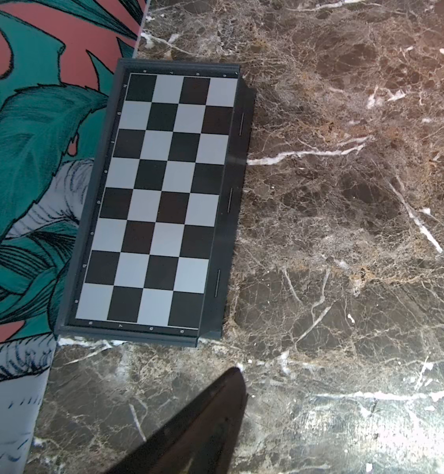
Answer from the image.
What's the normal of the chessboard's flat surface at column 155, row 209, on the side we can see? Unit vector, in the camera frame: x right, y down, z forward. x=-0.50, y=-0.14, z=-0.85
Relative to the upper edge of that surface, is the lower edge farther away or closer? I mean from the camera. Closer.
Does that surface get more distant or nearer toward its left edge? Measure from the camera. More distant.
